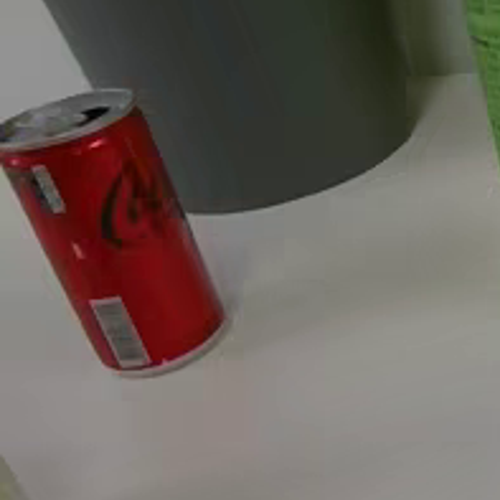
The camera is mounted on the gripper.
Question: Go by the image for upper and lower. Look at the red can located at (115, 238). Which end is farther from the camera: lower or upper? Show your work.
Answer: Ends: lower (169, 368); upper (59, 101)
Axis, upper to lower (right, down, forward): [0.29, 0.89, 0.35]
Result: lower

